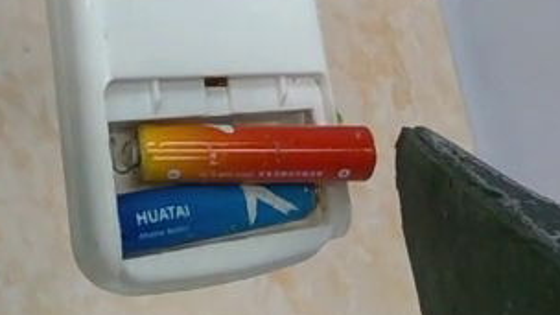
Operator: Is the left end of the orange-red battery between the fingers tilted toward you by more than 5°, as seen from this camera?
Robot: yes
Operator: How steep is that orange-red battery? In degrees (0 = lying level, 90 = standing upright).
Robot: 17°
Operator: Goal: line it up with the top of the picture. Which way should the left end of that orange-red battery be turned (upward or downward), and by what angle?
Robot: 0°
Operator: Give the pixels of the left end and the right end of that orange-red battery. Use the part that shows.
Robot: column 138, row 154 and column 374, row 154
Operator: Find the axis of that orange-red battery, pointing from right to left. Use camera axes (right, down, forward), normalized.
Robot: [-0.90, 0.01, -0.44]
